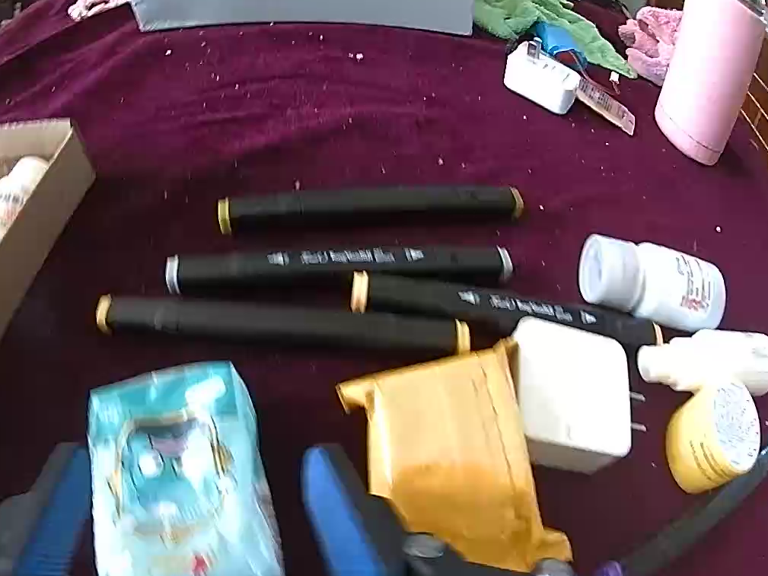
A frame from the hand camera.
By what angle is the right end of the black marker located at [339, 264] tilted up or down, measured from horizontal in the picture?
Up by 3°
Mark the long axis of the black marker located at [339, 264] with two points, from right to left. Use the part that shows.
[511, 260] and [165, 275]
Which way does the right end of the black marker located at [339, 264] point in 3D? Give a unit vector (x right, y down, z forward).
[0.98, -0.05, 0.20]
